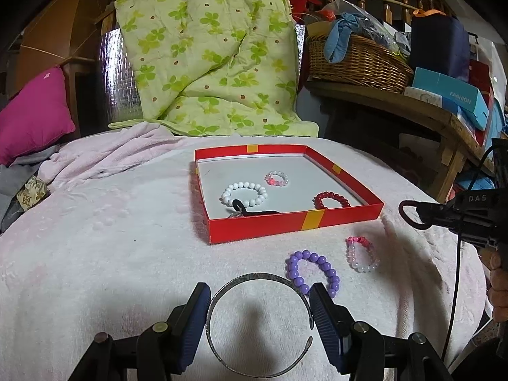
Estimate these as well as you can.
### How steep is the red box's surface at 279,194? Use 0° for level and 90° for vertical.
2 degrees

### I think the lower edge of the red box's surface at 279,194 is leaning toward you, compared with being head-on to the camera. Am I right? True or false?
True

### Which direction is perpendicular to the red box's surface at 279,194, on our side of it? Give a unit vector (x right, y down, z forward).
x=0.06, y=-0.88, z=-0.48

